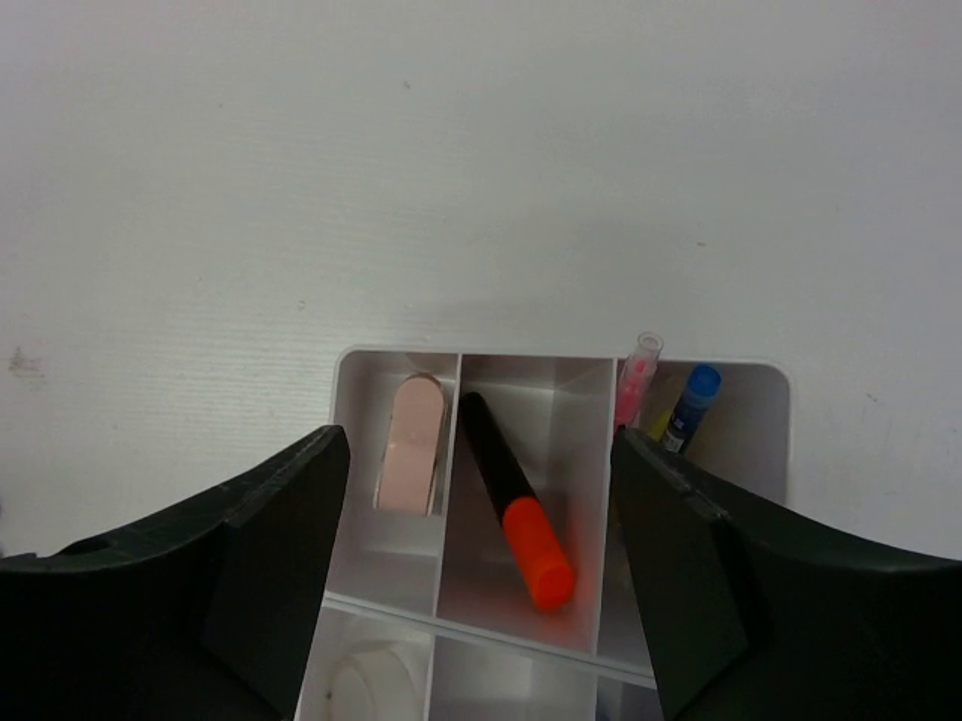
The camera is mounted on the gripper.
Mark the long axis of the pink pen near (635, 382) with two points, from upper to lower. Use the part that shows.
(652, 333) and (618, 430)

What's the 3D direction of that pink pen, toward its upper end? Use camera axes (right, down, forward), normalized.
[0.12, -0.79, -0.60]

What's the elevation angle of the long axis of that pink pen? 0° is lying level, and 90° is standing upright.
43 deg.

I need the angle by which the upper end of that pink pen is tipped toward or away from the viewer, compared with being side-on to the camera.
Toward by 36 deg.

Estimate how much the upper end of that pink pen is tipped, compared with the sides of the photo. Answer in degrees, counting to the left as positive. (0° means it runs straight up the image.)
-19

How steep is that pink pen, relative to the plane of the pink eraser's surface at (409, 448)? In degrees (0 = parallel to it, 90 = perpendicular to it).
33 deg.

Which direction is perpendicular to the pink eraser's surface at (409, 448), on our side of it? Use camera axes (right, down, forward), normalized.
[-0.04, 0.06, -1.00]

